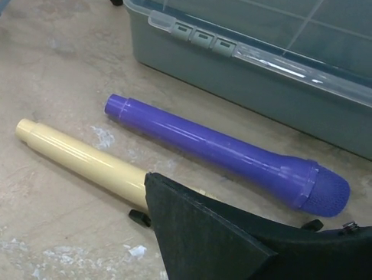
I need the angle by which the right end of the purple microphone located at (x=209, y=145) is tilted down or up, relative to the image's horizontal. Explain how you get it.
Ends: right (x=346, y=204); left (x=107, y=101)
Result: down by 23 degrees
